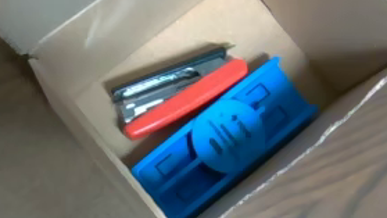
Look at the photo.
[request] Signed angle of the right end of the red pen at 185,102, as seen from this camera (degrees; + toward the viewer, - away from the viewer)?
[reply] -16
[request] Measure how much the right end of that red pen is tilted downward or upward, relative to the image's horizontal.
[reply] upward by 31°
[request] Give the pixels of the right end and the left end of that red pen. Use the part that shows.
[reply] 247,65 and 126,137
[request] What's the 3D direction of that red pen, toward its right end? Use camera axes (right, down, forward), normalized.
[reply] x=0.83, y=-0.48, z=0.27
